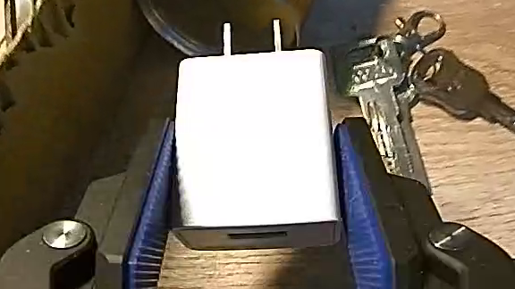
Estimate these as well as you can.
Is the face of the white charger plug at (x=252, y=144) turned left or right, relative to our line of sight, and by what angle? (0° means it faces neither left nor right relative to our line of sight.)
left by 7 deg
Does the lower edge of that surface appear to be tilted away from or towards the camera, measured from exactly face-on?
towards
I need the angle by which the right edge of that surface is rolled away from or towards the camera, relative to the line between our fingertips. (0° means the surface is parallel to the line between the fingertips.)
towards by 6 deg
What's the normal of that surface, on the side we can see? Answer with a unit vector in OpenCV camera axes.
[-0.10, -0.41, -0.91]
